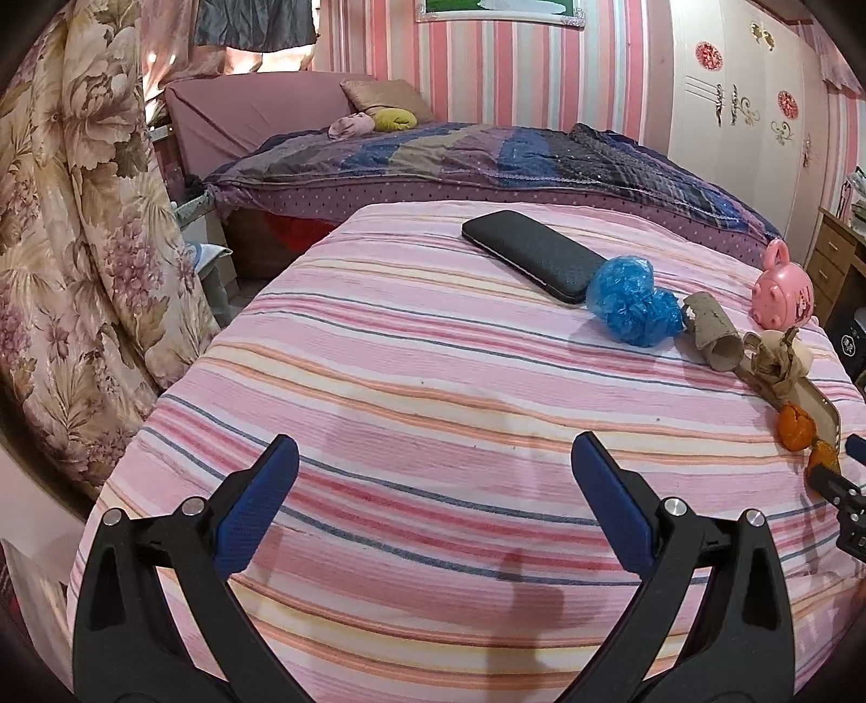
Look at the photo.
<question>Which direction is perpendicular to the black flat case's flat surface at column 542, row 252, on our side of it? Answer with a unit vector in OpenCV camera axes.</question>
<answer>(-0.06, -0.65, -0.76)</answer>
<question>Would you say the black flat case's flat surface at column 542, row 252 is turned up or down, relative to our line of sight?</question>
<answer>up</answer>
